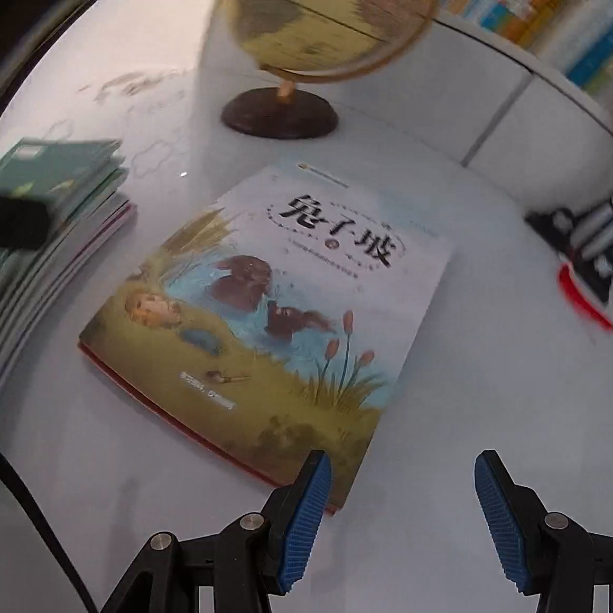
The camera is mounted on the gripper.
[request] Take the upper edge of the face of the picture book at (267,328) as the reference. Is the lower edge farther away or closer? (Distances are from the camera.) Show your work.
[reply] Normal (right, down, forward): [0.22, -0.58, -0.78]
Result: closer
